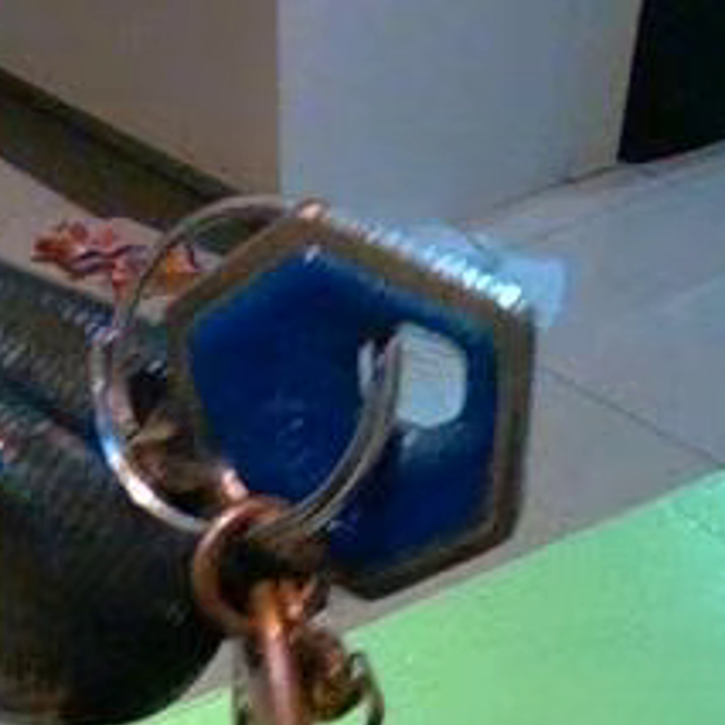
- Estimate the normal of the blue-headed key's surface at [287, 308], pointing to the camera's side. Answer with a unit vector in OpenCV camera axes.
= [-0.18, 0.16, -0.97]
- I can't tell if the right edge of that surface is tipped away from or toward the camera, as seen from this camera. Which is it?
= Toward.
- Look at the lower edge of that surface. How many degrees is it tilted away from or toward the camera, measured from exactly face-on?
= 7 deg away.
